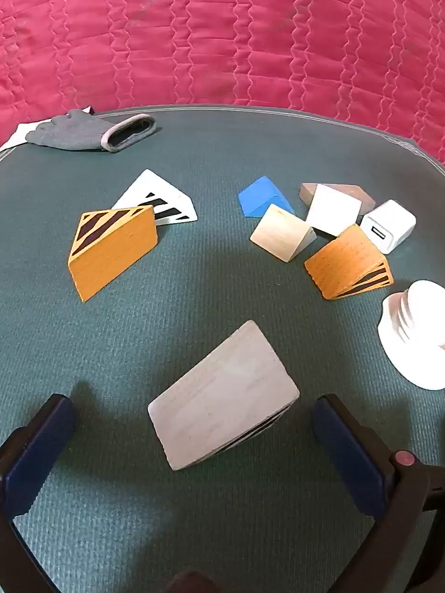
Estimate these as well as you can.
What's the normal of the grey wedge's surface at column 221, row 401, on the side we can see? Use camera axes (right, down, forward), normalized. x=-0.57, y=-0.29, z=-0.77
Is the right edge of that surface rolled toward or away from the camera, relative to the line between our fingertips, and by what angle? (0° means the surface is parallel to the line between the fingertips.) 40° toward the camera
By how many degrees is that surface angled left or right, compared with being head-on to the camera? 35° left
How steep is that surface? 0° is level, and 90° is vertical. 42°
